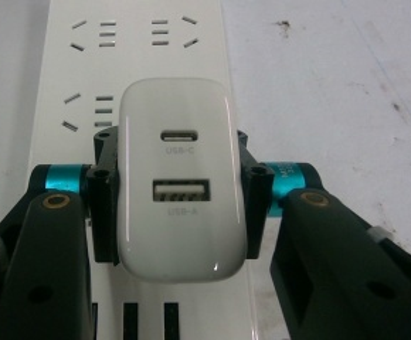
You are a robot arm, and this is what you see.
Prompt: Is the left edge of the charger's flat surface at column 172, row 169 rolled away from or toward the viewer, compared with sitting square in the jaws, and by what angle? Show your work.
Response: Normal (right, down, forward): (0.17, -0.34, -0.93)
Line between the fingertips: (0.98, 0.01, 0.21)
Result: Away by 2 deg.

